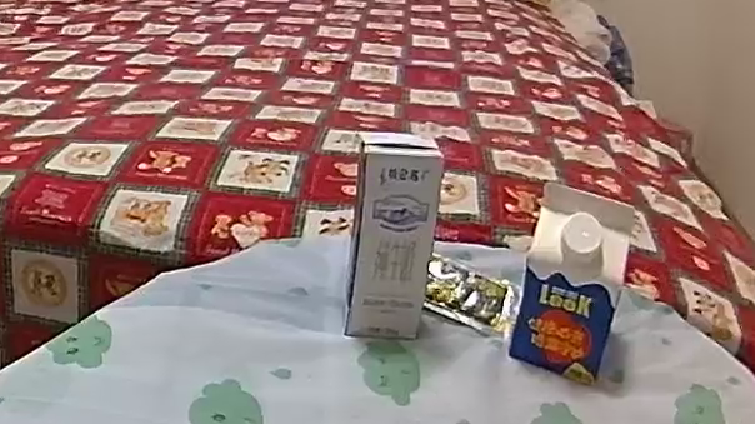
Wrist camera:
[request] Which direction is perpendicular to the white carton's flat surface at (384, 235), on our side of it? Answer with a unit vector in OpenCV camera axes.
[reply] [0.14, 0.39, -0.91]
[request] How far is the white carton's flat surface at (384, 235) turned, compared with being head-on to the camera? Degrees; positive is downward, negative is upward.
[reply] 25
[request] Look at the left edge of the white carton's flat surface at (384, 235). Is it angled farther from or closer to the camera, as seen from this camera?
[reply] closer
